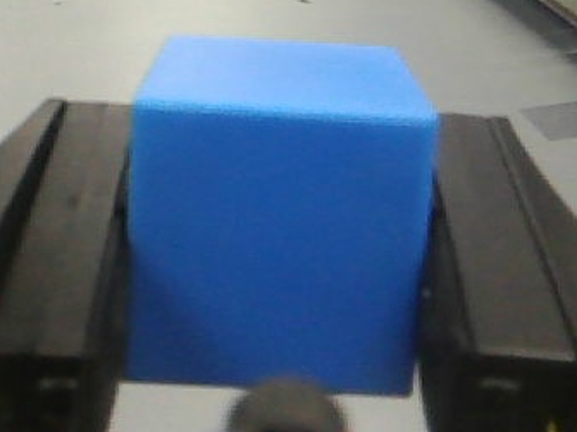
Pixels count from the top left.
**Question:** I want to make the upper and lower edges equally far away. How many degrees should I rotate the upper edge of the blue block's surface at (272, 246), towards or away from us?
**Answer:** turn it 37 deg away from us

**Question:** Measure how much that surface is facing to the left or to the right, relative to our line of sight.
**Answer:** 1 deg left

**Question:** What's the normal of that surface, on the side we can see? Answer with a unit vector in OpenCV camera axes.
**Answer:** [0.00, 0.57, -0.82]

